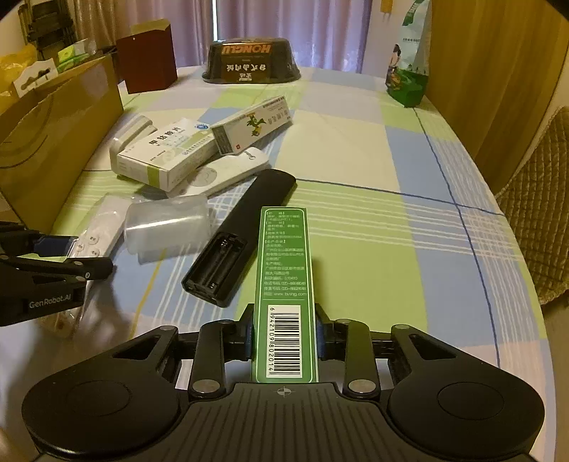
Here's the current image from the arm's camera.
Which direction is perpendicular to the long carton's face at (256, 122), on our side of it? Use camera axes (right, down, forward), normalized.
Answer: (0.80, 0.10, -0.58)
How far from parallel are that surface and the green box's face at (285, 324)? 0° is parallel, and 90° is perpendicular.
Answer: 70°
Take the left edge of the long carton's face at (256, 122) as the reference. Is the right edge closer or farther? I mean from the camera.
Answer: farther
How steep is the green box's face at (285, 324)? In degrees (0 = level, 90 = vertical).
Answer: 5°
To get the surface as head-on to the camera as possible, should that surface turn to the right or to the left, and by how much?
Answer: 0°
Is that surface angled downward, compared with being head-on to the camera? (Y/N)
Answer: N
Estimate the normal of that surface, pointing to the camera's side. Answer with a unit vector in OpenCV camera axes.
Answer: (0.00, -0.70, -0.71)
